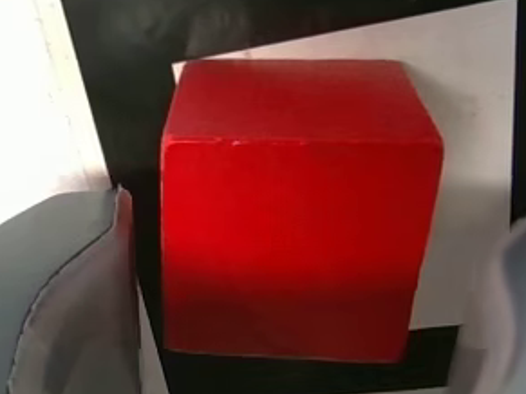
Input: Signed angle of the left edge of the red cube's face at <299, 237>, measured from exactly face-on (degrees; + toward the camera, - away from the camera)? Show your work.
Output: Normal (right, down, forward): (0.01, 0.27, -0.96)
Result: 3
